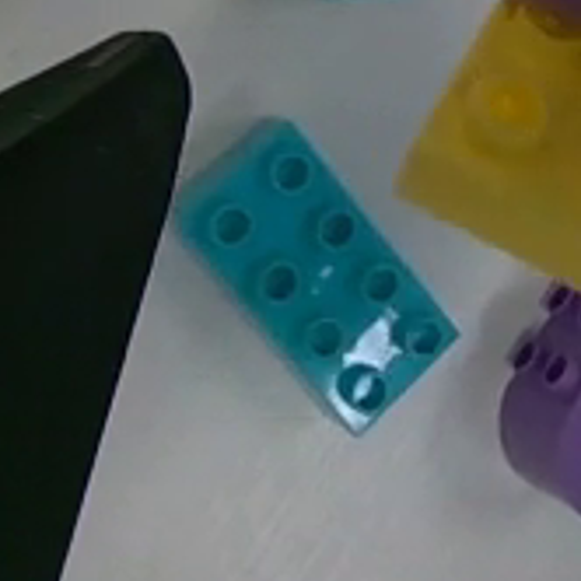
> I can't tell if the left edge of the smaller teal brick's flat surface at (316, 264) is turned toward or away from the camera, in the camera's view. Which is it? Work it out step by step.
Normal (right, down, forward): (0.30, 0.16, -0.94)
Result: toward
